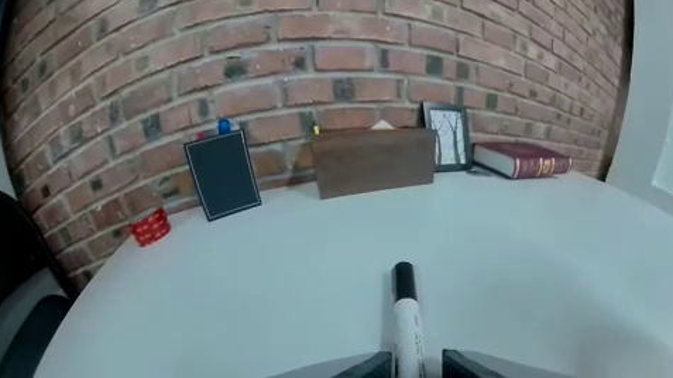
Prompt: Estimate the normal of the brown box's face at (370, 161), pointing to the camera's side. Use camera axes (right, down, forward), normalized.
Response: (0.15, 0.29, -0.95)

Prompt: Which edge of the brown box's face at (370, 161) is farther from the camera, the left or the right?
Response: Right.

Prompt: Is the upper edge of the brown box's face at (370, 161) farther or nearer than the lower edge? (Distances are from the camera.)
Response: Nearer.

